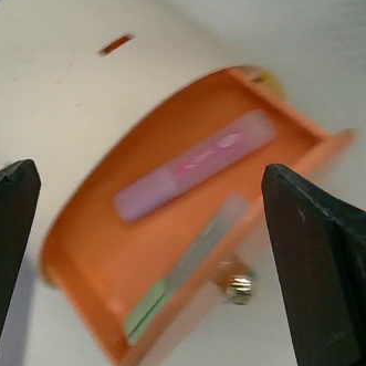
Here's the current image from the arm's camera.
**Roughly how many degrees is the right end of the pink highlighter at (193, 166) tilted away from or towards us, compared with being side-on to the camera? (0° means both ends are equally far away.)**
9 deg towards us

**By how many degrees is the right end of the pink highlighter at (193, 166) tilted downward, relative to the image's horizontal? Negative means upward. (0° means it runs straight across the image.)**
-31

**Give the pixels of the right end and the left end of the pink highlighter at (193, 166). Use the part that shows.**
(269, 120) and (117, 211)

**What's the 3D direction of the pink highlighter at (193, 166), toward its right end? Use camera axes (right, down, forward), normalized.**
(0.85, -0.50, -0.18)

